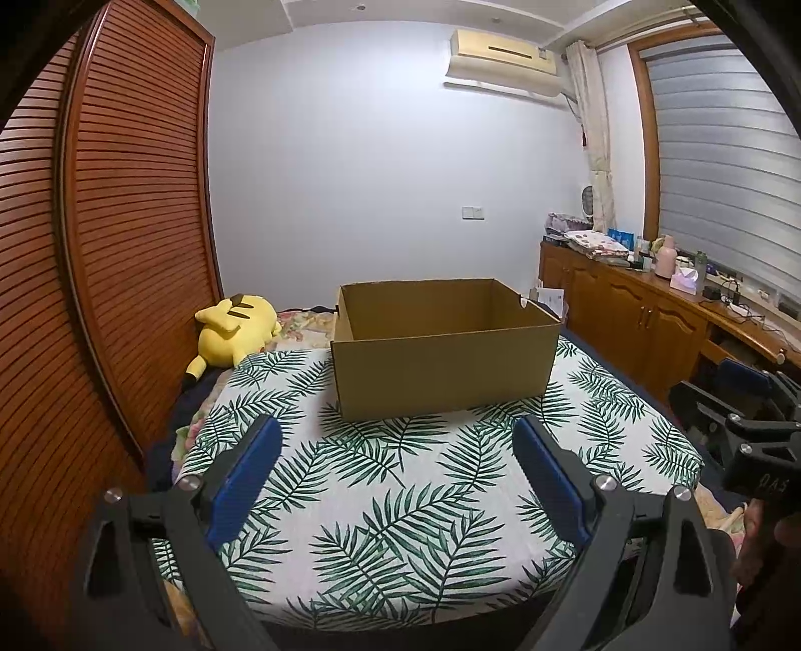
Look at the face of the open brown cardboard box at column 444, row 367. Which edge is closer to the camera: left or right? Left.
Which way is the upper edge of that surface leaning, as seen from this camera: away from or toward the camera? Toward.
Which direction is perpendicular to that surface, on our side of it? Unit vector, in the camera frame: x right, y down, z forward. x=0.15, y=0.43, z=-0.89
